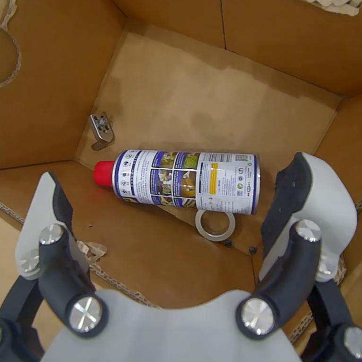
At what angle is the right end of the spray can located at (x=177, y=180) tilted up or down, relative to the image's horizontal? 5° down.
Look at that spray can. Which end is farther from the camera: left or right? Left.
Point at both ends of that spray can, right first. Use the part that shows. (x=259, y=188) and (x=93, y=173)
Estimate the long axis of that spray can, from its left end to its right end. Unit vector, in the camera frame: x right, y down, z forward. [0.96, 0.09, -0.25]
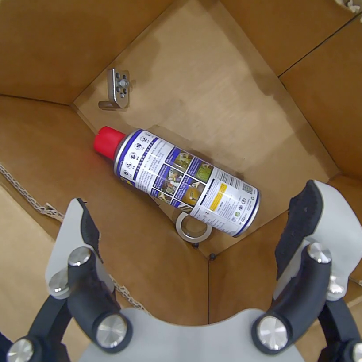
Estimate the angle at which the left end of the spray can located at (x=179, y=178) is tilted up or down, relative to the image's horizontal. 28° up.
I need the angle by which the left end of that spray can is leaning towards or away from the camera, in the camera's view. 5° away.
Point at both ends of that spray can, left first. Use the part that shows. (x=97, y=134) and (x=254, y=219)
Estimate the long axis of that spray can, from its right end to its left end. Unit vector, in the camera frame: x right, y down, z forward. [-0.88, -0.48, 0.06]
